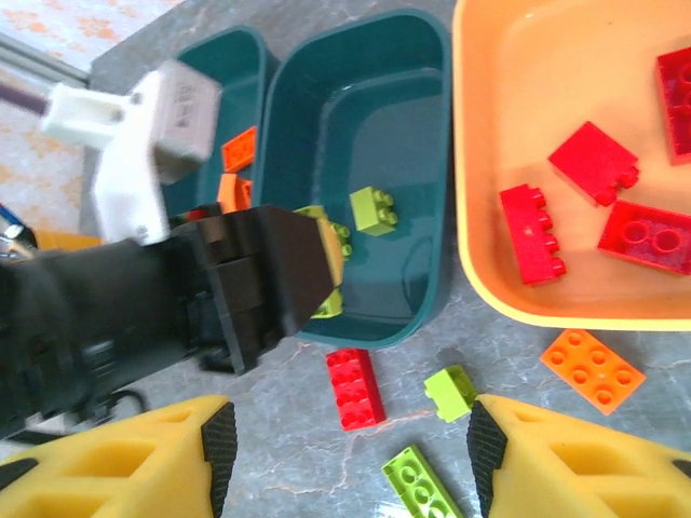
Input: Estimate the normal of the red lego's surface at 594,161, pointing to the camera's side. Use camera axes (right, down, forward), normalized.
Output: (-0.57, -0.10, -0.82)
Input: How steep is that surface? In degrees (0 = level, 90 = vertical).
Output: 1 degree
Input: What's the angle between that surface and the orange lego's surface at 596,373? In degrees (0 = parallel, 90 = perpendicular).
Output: 1 degree
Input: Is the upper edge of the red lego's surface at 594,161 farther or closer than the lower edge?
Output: farther
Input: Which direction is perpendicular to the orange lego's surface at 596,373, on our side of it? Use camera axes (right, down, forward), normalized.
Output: (-0.56, -0.11, -0.82)
